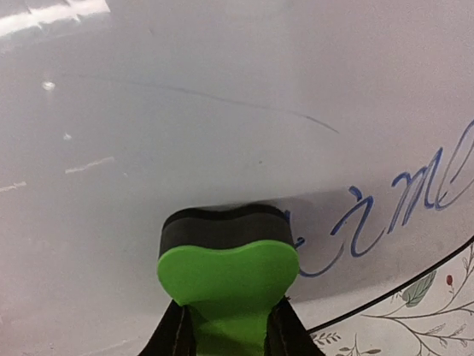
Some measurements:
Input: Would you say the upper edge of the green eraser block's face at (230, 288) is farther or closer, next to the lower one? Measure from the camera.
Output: Closer
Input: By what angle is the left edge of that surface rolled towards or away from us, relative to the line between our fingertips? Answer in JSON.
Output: {"direction": "towards", "degrees": 1}
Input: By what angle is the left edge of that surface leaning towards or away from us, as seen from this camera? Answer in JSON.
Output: {"direction": "towards", "degrees": 3}
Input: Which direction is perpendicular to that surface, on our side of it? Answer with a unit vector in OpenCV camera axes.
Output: x=0.06, y=0.43, z=-0.90
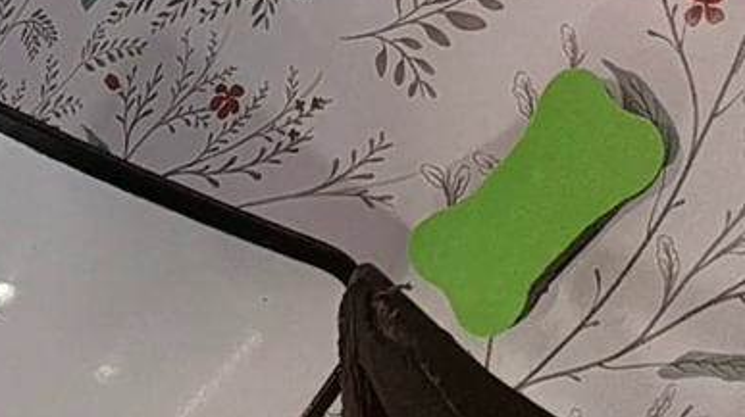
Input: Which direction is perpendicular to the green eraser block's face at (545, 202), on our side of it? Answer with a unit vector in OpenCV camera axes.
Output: x=-0.38, y=-0.02, z=-0.92
